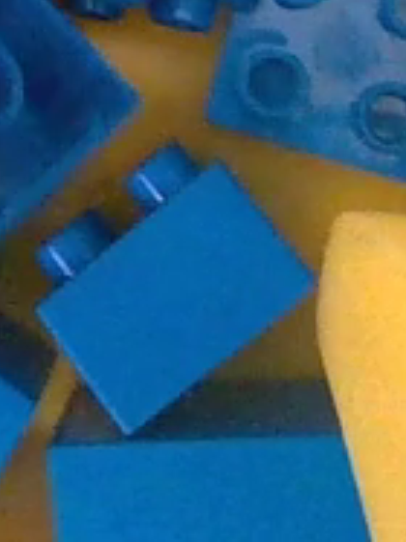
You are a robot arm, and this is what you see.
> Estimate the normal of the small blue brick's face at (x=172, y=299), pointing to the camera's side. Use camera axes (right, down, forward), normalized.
x=0.00, y=0.14, z=-0.99
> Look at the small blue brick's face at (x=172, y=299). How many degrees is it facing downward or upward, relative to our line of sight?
9 degrees down
